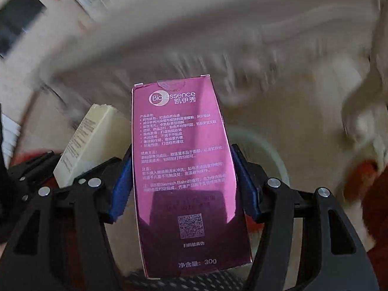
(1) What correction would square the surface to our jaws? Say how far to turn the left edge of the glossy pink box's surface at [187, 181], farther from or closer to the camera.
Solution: turn it closer to the camera by 2 deg
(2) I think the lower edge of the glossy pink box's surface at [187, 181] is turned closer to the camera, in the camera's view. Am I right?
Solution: yep
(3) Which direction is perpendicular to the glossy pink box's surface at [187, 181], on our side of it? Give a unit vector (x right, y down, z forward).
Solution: [0.02, -0.38, -0.92]
